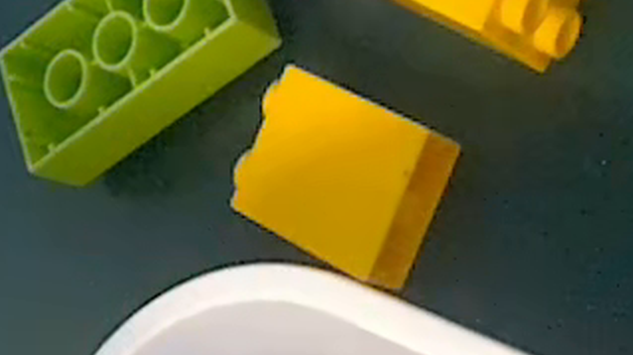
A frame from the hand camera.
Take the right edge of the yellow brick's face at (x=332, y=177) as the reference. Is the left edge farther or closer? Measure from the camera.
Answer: farther
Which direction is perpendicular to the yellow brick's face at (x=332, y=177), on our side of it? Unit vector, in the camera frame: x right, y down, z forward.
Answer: x=-0.49, y=-0.19, z=-0.85
